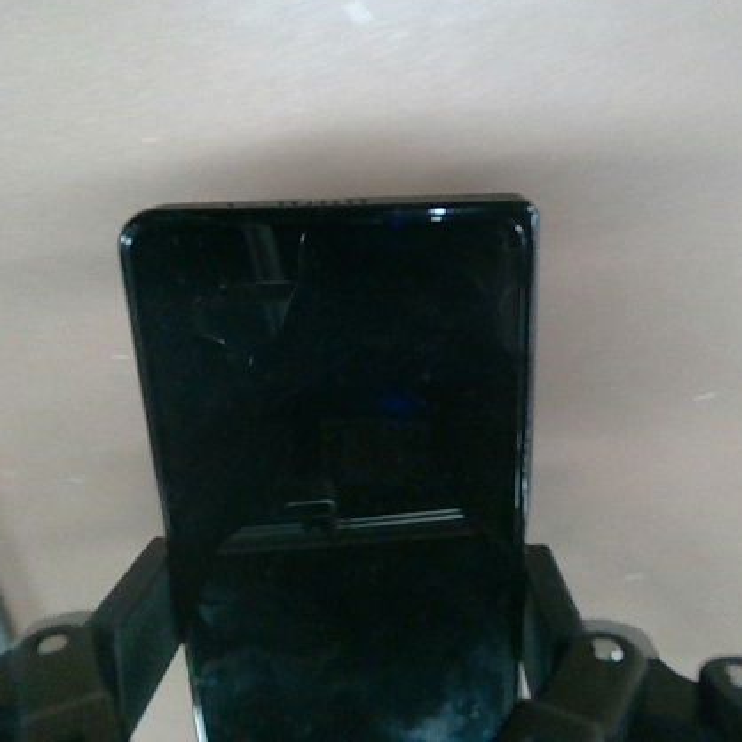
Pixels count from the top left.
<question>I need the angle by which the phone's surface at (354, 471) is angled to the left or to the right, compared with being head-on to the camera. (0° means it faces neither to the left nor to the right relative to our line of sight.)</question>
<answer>left by 1 deg</answer>
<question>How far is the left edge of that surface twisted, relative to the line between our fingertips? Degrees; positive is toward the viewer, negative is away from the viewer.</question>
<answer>2</answer>
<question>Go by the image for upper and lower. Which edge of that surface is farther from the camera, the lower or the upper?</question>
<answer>lower</answer>
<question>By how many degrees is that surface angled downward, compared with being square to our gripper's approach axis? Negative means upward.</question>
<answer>9</answer>
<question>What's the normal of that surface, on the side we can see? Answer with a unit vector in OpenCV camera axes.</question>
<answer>x=0.00, y=0.34, z=-0.94</answer>
